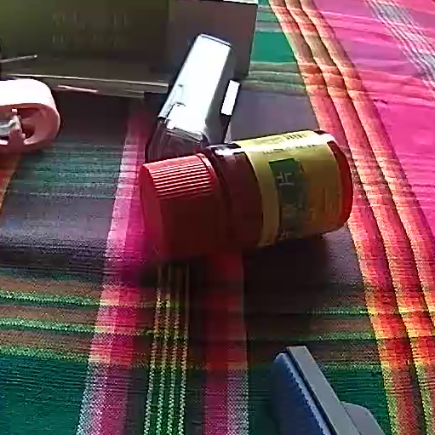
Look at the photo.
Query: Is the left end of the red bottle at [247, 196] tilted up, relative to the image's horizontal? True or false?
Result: False
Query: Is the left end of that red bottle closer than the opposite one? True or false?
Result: True
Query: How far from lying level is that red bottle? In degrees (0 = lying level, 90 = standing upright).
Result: 3 deg
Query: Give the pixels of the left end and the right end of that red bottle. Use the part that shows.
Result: [142, 214] and [352, 178]
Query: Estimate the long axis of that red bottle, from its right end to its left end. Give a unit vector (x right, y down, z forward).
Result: (-0.96, 0.17, -0.24)
